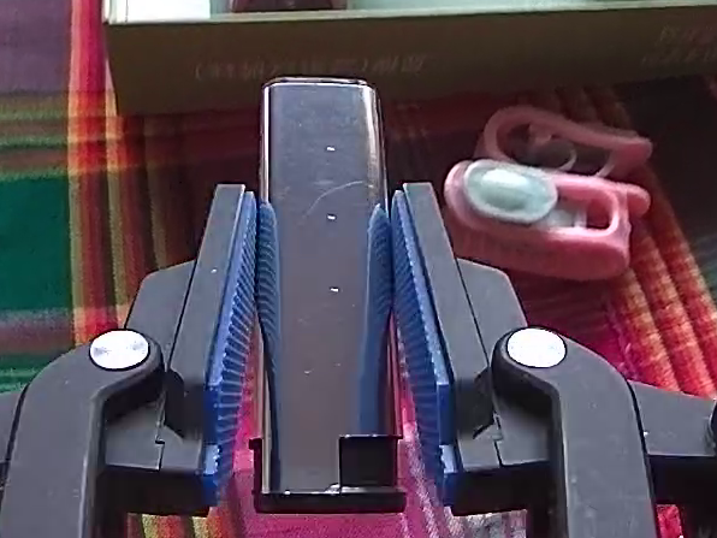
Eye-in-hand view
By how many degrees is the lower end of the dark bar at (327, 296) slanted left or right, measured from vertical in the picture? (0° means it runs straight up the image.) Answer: right by 2 degrees
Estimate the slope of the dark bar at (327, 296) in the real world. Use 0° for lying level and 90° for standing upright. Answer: 5 degrees
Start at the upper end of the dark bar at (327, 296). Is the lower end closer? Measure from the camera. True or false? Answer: true
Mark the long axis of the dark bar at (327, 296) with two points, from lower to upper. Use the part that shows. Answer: (335, 512) and (319, 78)
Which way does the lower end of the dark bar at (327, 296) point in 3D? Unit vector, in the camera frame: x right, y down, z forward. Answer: (0.06, 0.95, -0.32)
